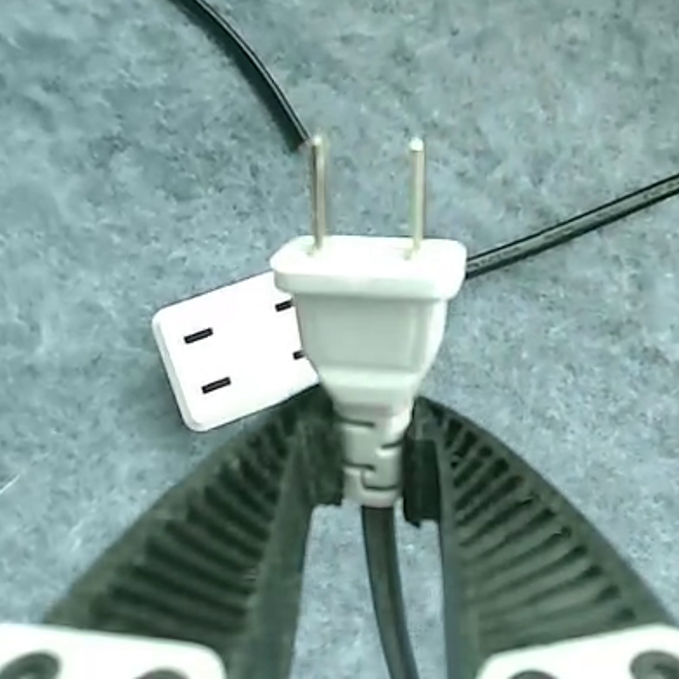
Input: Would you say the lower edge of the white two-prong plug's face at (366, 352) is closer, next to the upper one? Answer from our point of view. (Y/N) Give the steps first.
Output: Normal (right, down, forward): [-0.20, 0.56, -0.80]
Result: N
